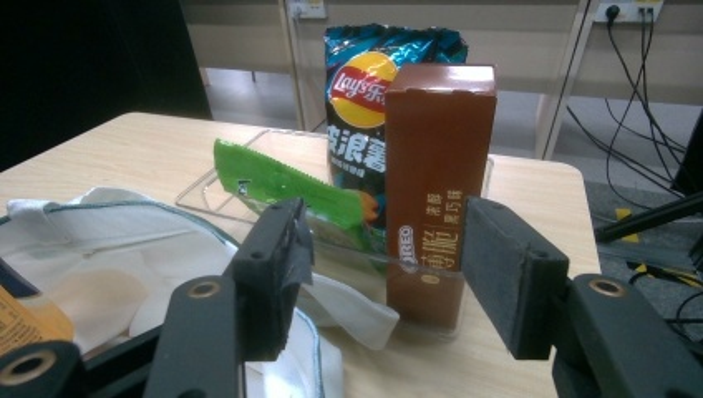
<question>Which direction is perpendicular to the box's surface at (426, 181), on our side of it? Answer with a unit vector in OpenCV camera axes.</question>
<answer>x=-0.27, y=0.58, z=-0.77</answer>
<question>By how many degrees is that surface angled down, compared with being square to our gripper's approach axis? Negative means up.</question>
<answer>19</answer>
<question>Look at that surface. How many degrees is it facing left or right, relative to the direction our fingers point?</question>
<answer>left by 17 deg</answer>
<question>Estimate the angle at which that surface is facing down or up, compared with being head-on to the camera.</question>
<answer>down by 33 deg</answer>
